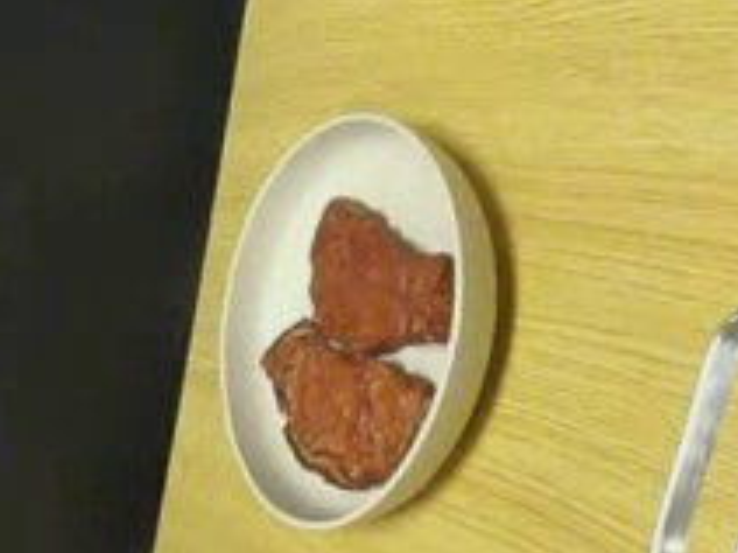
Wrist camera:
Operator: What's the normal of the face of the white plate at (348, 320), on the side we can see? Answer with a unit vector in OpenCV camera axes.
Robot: (-0.81, -0.17, -0.56)
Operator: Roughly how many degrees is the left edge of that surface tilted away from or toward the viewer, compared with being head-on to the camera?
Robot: 56° away from the viewer.
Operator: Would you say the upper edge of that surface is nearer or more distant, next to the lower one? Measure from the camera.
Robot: More distant.
